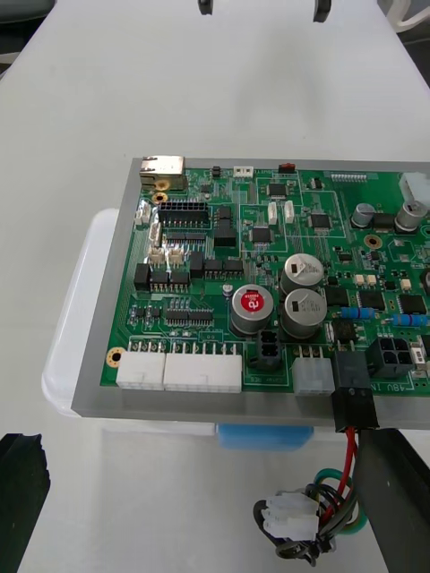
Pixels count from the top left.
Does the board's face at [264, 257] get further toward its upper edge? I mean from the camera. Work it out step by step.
Normal (right, down, forward): (-0.01, -0.56, -0.83)
Result: yes
